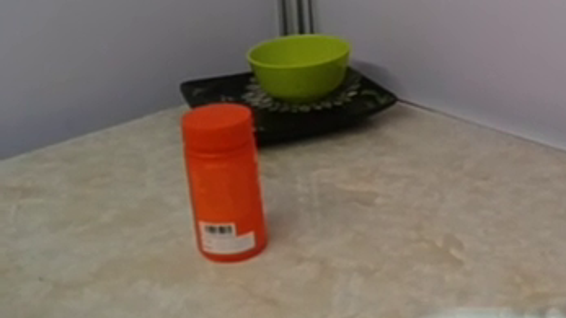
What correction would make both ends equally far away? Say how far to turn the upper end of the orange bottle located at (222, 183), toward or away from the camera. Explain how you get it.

Ends: upper (211, 105); lower (234, 261)
Axis, lower to upper (right, down, forward): [-0.10, -0.91, -0.41]
Result: Turn it 25° away from the camera

